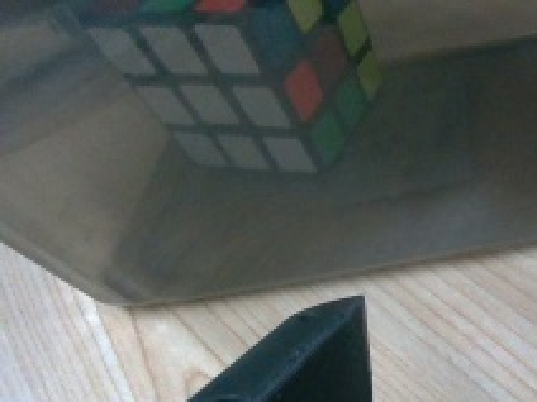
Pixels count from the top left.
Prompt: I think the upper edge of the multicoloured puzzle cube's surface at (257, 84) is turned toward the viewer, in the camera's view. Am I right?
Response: Yes

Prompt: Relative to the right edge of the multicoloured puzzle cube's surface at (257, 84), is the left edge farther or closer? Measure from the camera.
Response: Farther

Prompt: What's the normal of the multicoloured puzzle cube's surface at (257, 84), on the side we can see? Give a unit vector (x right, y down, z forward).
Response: x=-0.15, y=0.73, z=-0.67

